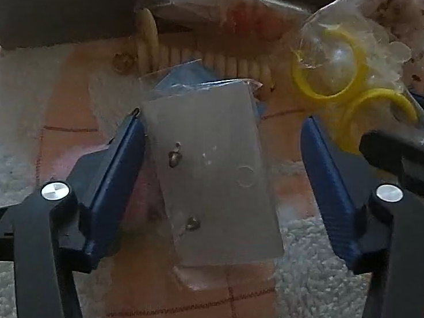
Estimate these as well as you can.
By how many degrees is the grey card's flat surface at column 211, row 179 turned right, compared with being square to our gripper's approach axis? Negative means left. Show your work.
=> Normal (right, down, forward): [-0.16, 0.13, -0.98]
Fingers: [0.01, -0.57, 0.82]
Result: -10
